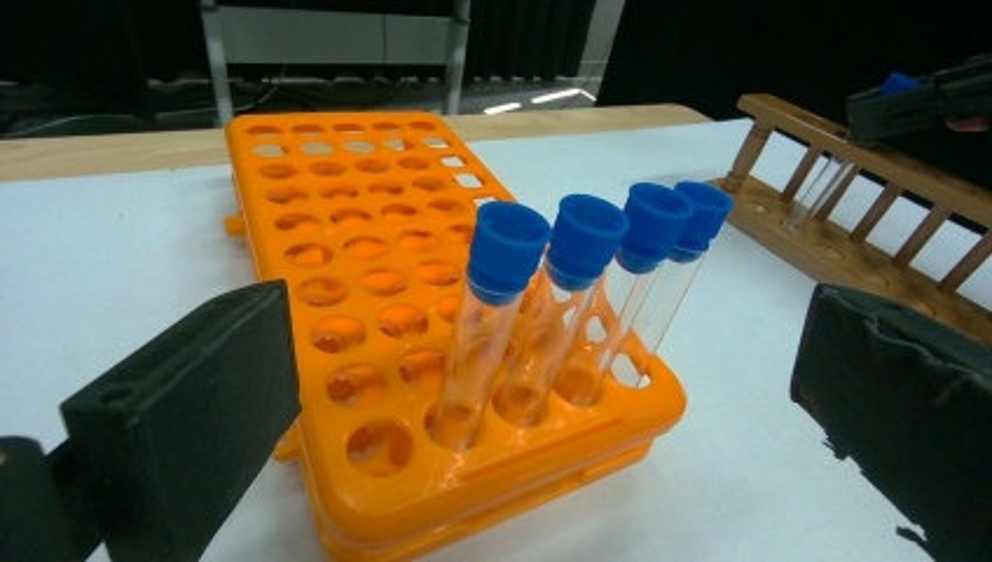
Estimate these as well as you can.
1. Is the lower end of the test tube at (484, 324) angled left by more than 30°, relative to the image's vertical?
nope
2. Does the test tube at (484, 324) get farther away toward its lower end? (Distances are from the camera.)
yep
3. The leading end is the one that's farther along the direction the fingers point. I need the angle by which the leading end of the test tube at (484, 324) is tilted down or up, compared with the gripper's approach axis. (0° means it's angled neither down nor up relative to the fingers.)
67° down
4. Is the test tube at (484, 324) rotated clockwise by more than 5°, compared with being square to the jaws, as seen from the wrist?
yep
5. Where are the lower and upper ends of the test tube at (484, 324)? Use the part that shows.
(448, 448) and (519, 204)
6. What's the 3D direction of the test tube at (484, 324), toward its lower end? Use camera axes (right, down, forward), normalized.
[-0.21, 0.74, 0.64]
